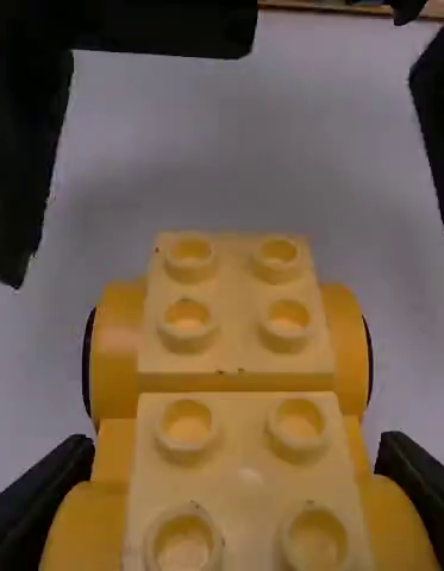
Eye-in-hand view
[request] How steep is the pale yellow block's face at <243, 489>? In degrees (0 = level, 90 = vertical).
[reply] 1 degree.
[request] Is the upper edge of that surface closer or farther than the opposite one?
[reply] Farther.
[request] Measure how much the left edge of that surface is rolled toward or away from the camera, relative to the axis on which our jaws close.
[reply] Toward by 3 degrees.
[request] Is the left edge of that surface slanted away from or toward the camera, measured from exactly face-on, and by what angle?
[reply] Toward by 3 degrees.
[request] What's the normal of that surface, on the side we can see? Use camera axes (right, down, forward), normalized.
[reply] (0.02, -0.71, -0.71)
